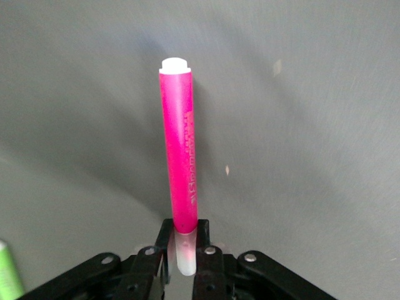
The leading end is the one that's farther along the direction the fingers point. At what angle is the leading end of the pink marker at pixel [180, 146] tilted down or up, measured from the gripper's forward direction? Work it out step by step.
Ends: lower [187, 233]; upper [174, 57]
Axis, upper to lower (right, down, forward): (0.03, 0.92, 0.40)
Fingers: (0.01, -0.08, 1.00)
Result: Down by 71 deg.

